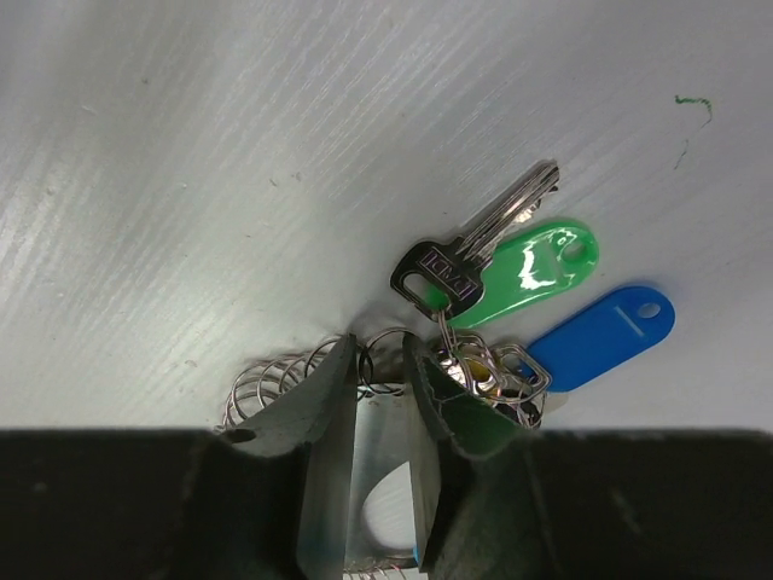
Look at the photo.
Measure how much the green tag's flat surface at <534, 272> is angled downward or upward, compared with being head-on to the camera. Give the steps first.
Normal (right, down, forward): x=0.00, y=0.61, z=-0.79
Result: Down by 37°

